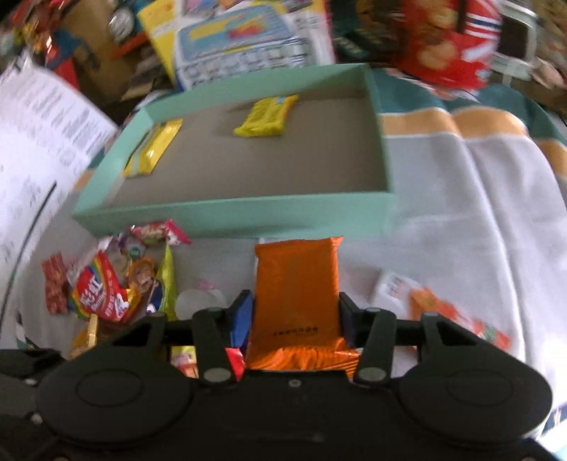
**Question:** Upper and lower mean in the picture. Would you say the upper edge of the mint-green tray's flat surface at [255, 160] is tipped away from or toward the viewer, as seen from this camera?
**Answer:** away

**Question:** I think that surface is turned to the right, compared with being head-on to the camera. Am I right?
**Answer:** no

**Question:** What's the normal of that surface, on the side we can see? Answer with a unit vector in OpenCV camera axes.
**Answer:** (-0.22, -0.51, -0.83)

